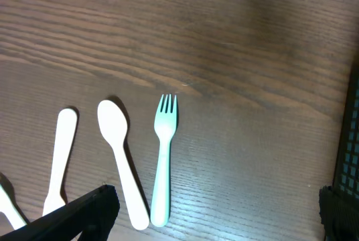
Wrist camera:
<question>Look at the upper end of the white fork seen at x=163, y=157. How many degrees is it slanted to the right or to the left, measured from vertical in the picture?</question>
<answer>4° to the right.</answer>
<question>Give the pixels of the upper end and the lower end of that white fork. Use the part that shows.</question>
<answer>x=167, y=94 and x=159, y=226</answer>
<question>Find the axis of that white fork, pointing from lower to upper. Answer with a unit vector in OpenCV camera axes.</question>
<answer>(0.07, -1.00, -0.05)</answer>
